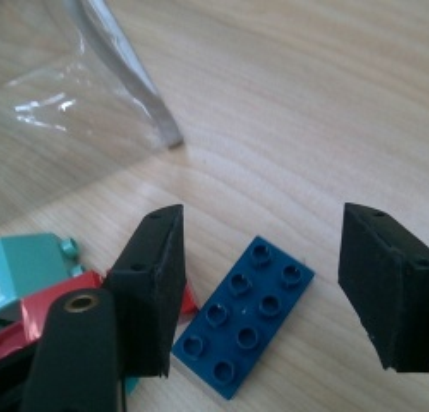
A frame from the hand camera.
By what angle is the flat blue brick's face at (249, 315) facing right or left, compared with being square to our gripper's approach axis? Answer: 0°
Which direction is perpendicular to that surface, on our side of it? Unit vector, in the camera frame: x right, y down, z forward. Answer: [-0.03, -0.40, -0.92]
